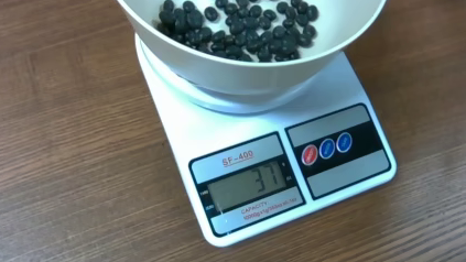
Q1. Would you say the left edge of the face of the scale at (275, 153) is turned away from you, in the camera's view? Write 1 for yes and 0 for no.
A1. 0

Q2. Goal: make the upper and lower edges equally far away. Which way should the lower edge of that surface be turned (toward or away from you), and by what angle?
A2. turn it away from me by 15°

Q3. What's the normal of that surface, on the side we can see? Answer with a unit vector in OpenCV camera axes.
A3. (0.11, -0.31, -0.94)

